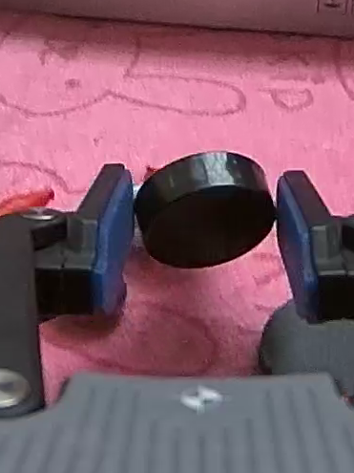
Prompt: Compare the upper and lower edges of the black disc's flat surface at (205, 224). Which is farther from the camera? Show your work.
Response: Normal (right, down, forward): [0.08, 0.78, -0.62]
Result: the lower edge

